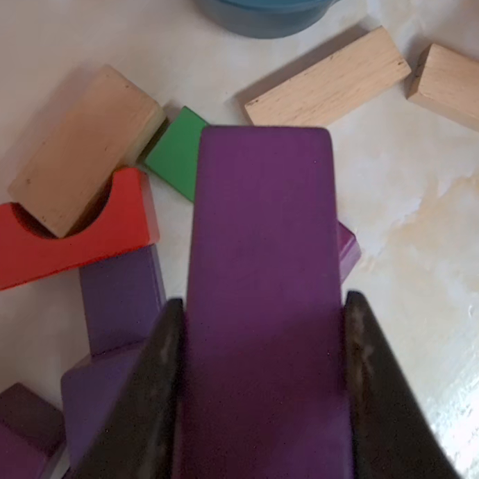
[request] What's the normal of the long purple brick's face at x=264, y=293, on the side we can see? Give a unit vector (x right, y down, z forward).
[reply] (-0.04, -0.11, -0.99)
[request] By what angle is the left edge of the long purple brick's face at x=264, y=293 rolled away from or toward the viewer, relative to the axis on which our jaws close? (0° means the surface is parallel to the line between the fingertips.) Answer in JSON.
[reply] {"direction": "away", "degrees": 1}
